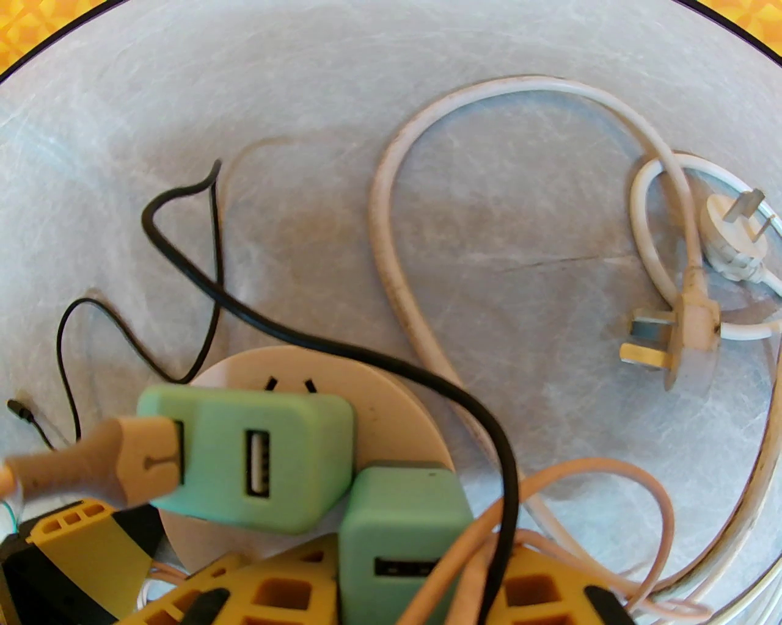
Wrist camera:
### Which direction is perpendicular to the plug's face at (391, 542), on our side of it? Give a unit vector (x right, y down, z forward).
[-0.11, -0.14, -0.98]

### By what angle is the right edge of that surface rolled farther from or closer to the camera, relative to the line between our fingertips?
Closer by 5°.

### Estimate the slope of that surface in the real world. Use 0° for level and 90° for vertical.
3°.

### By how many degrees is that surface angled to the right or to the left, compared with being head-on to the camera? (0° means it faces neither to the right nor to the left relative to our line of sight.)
Left by 7°.

